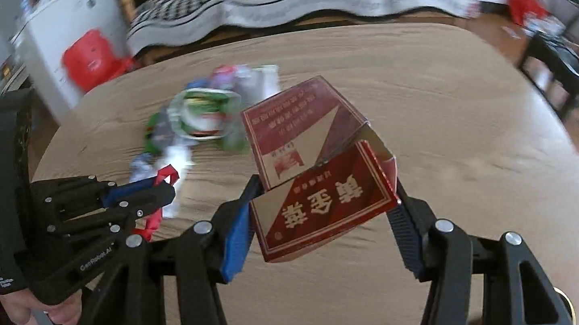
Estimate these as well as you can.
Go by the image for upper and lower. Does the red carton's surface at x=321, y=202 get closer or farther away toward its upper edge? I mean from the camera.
Farther away.
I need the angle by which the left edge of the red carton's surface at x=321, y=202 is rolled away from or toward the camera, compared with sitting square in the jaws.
Away by 15 degrees.
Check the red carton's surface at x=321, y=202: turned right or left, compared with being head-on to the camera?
Left.
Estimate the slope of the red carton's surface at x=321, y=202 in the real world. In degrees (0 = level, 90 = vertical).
14 degrees.
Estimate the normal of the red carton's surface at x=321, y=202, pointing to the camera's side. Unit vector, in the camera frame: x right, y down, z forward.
x=-0.38, y=-0.39, z=-0.84
